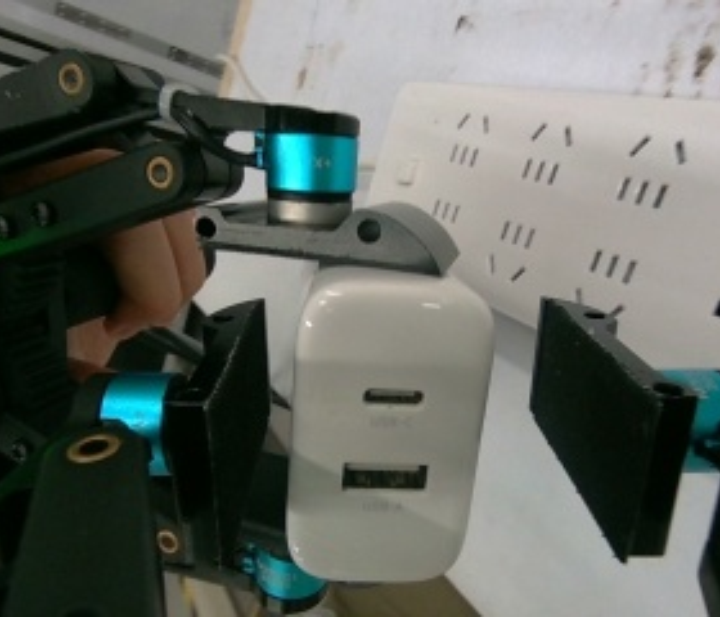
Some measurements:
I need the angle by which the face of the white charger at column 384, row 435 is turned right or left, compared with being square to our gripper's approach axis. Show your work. Normal (right, down, forward): (-0.03, 0.24, -0.97)
Fingers: (-0.03, -0.31, 0.95)
Result: left by 3 degrees
